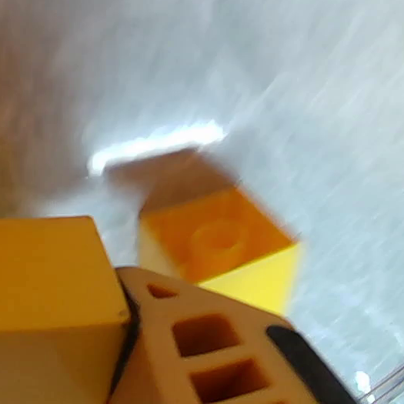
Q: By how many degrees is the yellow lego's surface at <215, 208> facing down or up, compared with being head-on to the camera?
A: Up by 55 degrees
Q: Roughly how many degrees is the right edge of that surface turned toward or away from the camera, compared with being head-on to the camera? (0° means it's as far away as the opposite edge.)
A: 0 degrees
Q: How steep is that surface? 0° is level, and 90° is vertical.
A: 89 degrees
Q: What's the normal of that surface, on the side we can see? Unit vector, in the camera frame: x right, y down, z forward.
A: [-0.01, -0.83, -0.56]
